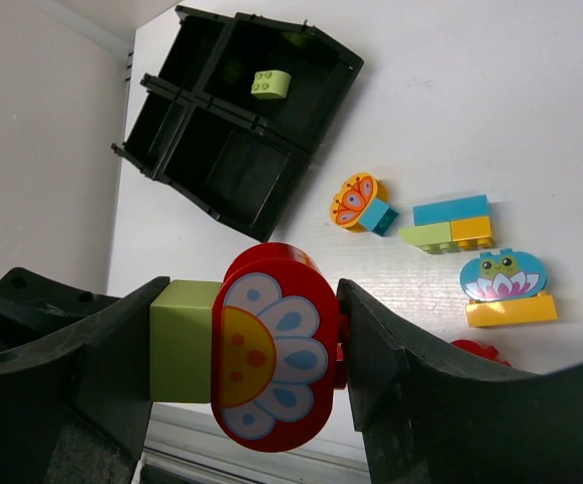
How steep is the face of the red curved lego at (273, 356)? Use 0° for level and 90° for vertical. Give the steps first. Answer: Normal (right, down, forward): (0.06, 0.08, -0.99)
Up: (-0.53, -0.15, -0.83)
Result: 38 degrees
